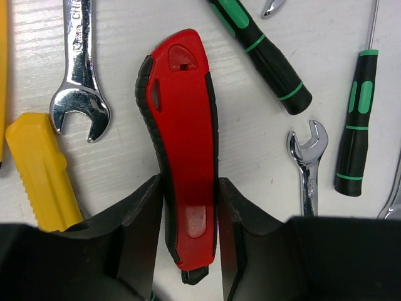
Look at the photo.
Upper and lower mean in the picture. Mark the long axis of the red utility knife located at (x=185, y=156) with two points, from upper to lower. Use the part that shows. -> (x=173, y=30) and (x=196, y=284)
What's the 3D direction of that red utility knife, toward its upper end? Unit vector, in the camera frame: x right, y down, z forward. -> [-0.06, -0.95, -0.31]
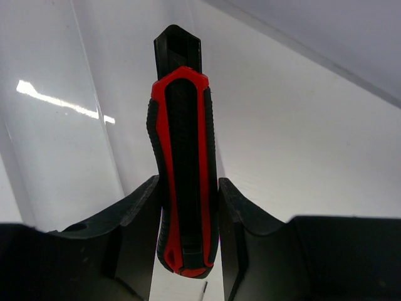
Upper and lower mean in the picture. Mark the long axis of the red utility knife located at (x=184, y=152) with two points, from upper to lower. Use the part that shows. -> (x=175, y=25) and (x=193, y=279)
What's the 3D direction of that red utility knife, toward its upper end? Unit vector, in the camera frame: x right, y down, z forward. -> [-0.06, -0.99, -0.14]
